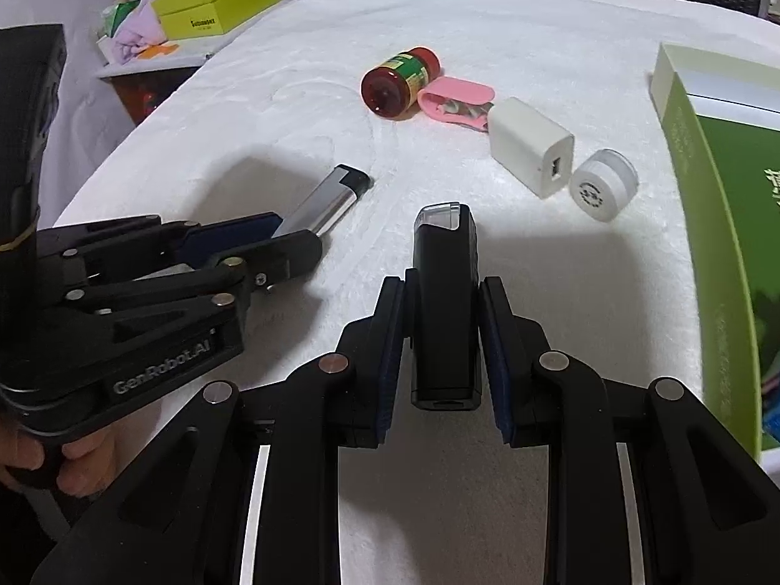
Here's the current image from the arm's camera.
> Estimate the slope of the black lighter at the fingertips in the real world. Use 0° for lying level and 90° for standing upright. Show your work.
Ends: lower (448, 411); upper (443, 202)
Axis, upper to lower (right, down, forward): [-0.04, 0.95, -0.32]
Up: [-0.25, -0.45, -0.86]
Result: 8°
